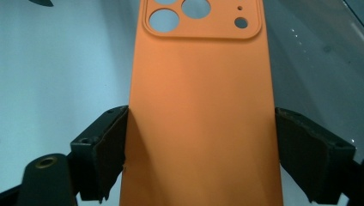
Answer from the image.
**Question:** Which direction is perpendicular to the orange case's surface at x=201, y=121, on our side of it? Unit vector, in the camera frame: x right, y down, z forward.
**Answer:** (-0.02, -0.22, -0.98)

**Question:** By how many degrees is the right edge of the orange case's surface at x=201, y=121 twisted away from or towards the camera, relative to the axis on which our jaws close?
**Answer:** 1° towards.

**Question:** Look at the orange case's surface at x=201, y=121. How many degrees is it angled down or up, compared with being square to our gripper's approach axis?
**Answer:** 31° up.

